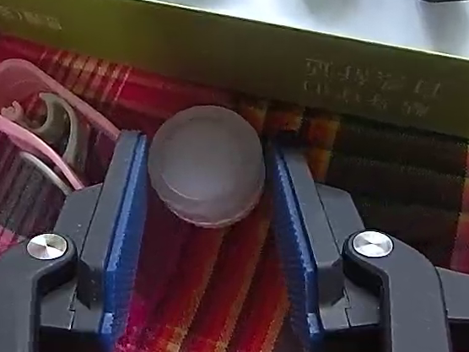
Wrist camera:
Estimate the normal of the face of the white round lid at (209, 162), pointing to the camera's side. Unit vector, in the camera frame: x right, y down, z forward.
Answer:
[-0.14, -0.23, -0.96]
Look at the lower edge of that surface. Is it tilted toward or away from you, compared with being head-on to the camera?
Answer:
Toward me.
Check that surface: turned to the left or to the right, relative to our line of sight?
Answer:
To the left.
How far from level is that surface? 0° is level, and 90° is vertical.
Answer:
8 degrees.
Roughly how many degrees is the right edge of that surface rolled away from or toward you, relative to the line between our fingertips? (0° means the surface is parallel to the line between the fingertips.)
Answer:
12 degrees toward me.
